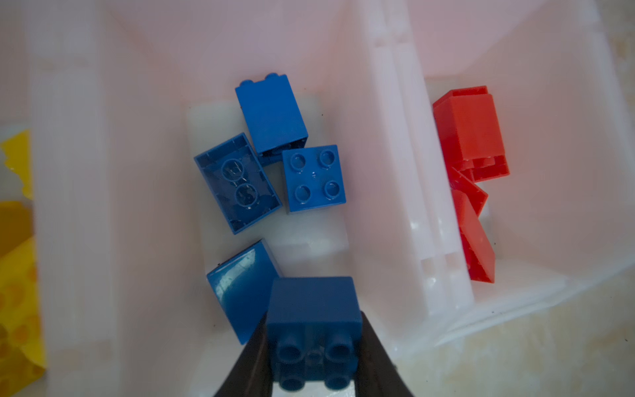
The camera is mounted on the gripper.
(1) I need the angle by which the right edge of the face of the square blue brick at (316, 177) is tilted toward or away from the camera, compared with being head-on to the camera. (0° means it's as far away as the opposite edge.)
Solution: Away by 9°.
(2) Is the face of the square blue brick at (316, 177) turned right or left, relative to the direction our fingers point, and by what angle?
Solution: Right by 9°.
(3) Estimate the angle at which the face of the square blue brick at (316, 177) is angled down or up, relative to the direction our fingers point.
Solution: Up by 34°.
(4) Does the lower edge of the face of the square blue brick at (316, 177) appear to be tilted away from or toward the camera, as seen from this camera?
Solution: Toward.
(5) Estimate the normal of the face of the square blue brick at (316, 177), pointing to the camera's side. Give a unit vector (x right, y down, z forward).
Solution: x=0.16, y=-0.11, z=-0.98
